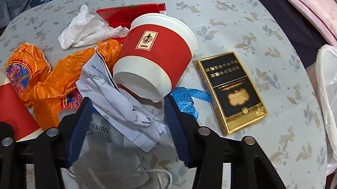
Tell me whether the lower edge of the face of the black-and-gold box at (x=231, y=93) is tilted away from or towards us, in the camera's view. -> Towards us
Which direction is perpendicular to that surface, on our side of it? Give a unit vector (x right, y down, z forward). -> [-0.02, -0.45, -0.89]
